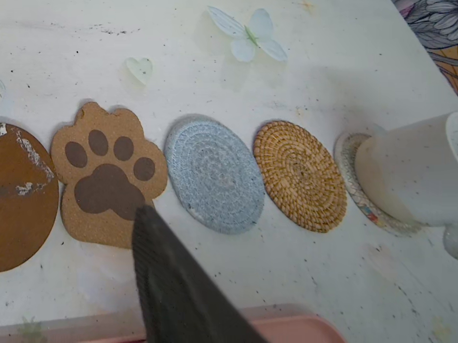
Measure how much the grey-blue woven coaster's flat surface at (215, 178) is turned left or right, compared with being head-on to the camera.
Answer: 38° right
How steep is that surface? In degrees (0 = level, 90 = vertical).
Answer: 0°
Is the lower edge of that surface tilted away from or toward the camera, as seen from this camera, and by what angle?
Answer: 16° toward
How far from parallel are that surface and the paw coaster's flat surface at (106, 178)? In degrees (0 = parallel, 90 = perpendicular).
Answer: 0°
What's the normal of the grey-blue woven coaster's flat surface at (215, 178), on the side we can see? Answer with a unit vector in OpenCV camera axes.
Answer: [0.62, -0.24, -0.75]
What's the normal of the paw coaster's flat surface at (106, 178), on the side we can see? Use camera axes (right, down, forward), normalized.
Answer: [0.63, -0.24, -0.74]
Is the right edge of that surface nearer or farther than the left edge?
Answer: farther
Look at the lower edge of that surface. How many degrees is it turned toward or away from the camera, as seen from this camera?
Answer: 11° toward
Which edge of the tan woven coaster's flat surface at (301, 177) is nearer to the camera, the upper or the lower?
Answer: lower
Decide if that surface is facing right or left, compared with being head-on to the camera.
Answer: right
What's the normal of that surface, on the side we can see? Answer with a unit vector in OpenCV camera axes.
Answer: [0.63, -0.25, -0.74]
